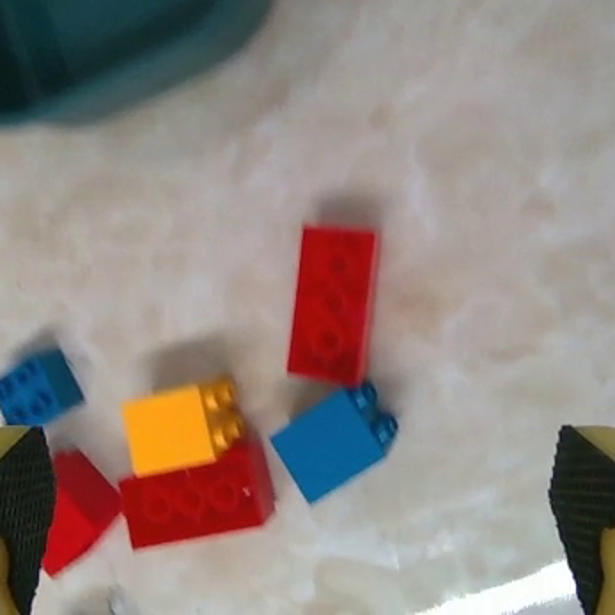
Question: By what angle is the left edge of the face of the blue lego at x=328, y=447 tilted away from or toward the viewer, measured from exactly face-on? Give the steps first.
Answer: Normal (right, down, forward): x=-0.25, y=0.04, z=-0.97
Result: Away from the viewer by 13 degrees.

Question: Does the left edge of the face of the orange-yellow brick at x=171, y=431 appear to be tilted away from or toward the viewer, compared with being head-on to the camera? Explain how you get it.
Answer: Normal (right, down, forward): x=-0.25, y=0.07, z=-0.97
Result: Away from the viewer.

